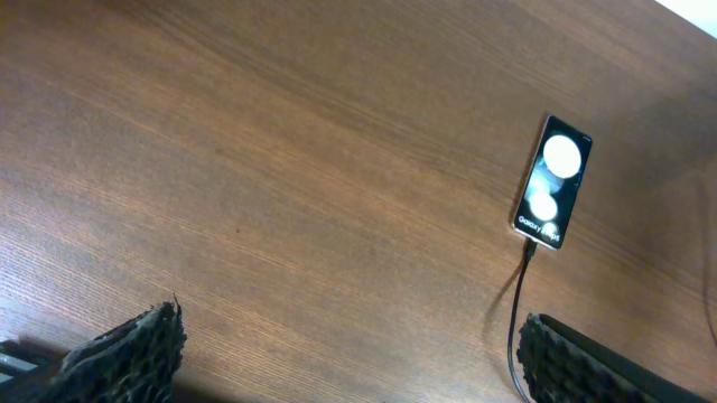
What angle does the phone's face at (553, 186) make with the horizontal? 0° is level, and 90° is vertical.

1°

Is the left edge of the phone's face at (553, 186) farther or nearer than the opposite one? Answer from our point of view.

Nearer

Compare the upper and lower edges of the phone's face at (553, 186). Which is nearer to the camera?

Lower

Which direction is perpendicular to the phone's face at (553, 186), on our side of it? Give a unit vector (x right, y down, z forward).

(0.20, -0.18, -0.96)

